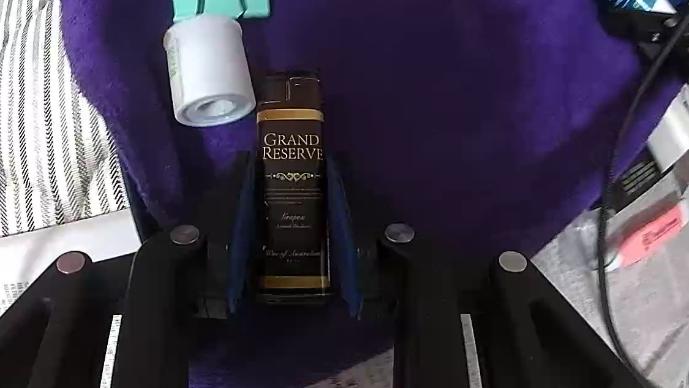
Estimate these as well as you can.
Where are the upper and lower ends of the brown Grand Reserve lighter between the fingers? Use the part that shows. [284, 72] and [298, 301]
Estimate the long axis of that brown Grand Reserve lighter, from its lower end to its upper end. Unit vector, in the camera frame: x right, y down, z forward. (-0.11, -0.98, 0.17)
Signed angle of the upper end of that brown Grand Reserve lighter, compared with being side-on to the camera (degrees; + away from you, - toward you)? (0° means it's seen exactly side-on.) 12
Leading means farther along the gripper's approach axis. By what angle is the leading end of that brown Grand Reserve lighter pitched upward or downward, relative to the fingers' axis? 45° up
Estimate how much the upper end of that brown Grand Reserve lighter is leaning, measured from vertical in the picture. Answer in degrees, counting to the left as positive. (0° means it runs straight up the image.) 3
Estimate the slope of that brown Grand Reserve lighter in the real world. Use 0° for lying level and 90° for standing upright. 1°
